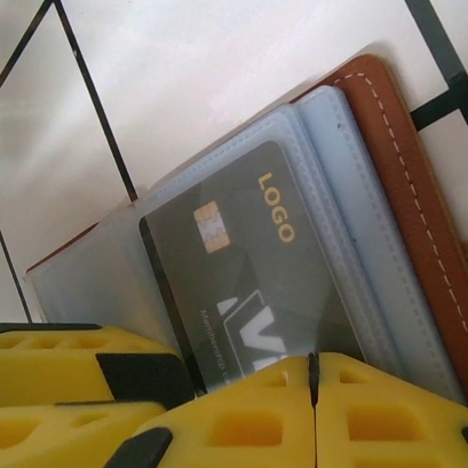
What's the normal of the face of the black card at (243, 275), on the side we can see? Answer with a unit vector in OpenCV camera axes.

[-0.67, 0.16, -0.72]

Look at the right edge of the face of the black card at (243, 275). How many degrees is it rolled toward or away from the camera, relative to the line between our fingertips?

toward by 33 deg

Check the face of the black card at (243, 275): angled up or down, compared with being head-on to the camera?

down

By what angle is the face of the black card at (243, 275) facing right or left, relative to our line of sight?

left by 43 deg

